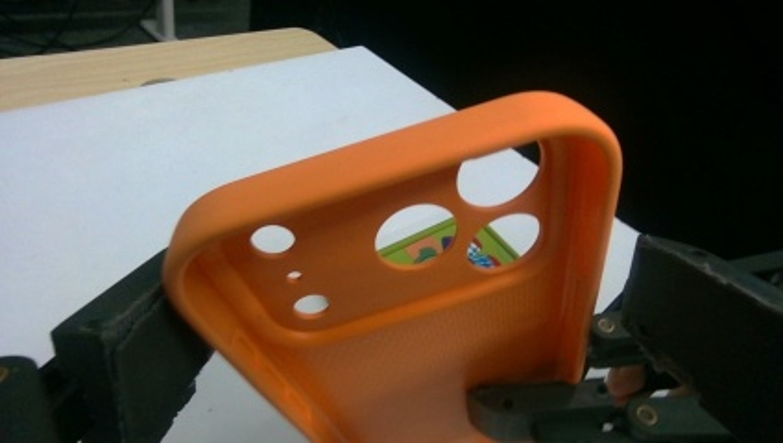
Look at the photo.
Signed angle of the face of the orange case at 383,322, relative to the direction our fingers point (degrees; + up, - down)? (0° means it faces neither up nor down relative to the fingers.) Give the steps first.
Normal (right, down, forward): (0.16, 0.56, -0.81)
Fingers: (0.00, -0.30, 0.95)
Result: -17
